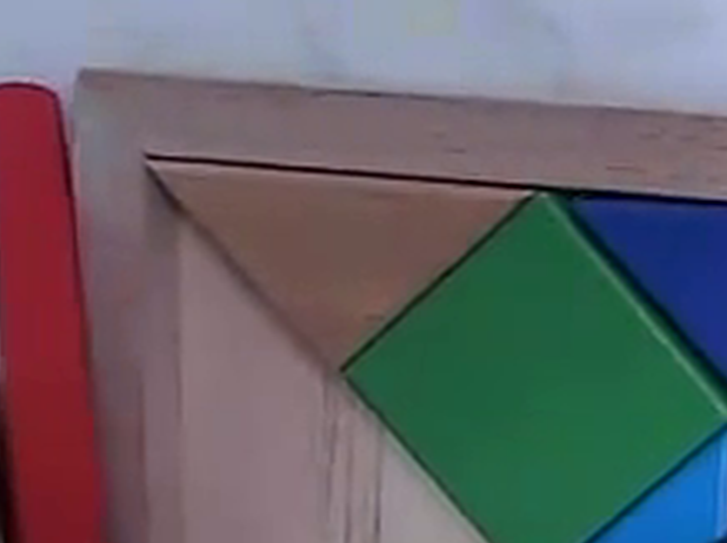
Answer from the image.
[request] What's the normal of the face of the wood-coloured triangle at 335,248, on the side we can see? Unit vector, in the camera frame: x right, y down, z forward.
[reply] (-0.50, 0.12, -0.86)
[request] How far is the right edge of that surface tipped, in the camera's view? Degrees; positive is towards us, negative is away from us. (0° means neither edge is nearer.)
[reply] 31
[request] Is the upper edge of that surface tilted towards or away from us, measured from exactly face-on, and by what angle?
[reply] 7° towards.
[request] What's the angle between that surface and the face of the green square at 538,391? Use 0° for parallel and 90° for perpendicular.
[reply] 2°.
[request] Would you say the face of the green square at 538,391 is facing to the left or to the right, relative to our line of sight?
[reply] Left.
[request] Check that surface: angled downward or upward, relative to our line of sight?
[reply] Down.
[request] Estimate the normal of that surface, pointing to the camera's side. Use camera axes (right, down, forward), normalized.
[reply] (-0.47, 0.14, -0.87)
